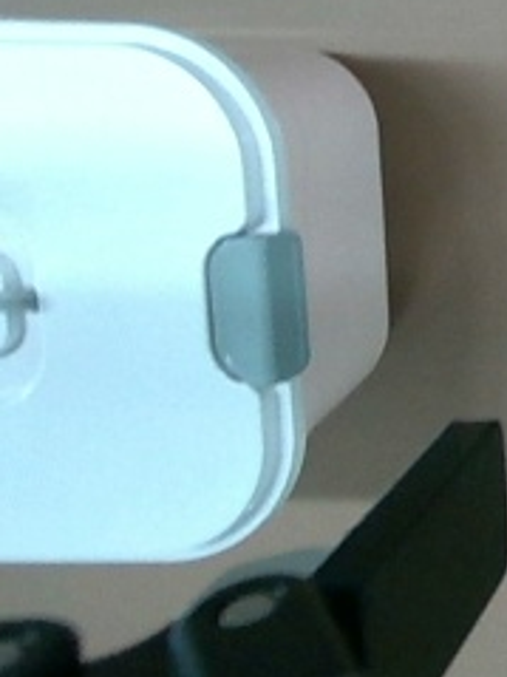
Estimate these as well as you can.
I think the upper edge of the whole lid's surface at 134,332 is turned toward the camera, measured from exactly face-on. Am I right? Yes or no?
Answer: yes
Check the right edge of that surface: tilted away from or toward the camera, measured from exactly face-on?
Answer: toward
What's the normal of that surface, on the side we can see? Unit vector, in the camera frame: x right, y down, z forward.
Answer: [-0.51, 0.31, -0.80]
